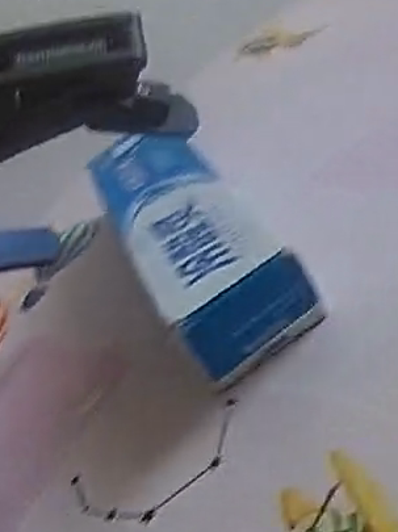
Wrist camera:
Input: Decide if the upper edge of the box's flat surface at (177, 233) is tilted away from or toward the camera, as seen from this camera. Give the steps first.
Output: Normal (right, down, forward): (-0.37, -0.77, -0.52)
Result: Away from the camera
